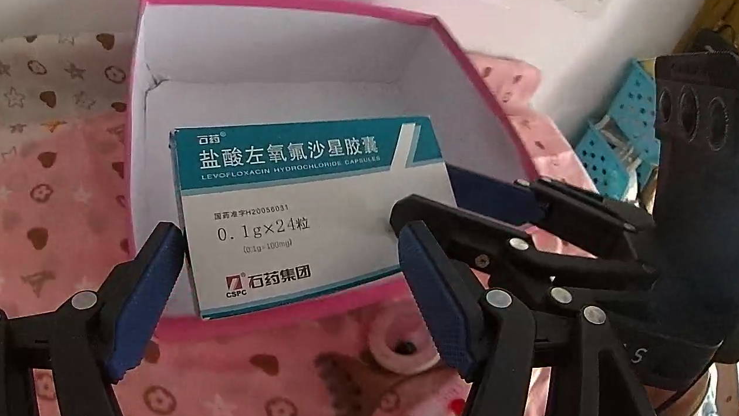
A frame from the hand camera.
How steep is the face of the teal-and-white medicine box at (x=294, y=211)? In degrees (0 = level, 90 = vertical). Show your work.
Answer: Normal (right, down, forward): x=0.50, y=-0.20, z=-0.84
Up: x=0.41, y=-0.50, z=-0.77
Result: 18 degrees
